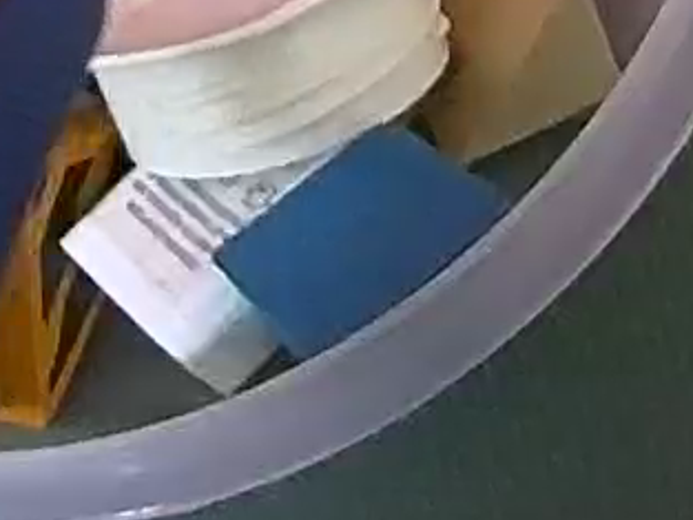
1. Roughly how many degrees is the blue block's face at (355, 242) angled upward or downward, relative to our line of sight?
up by 36 degrees
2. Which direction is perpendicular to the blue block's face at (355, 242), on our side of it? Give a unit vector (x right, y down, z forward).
x=-0.37, y=-0.53, z=-0.76
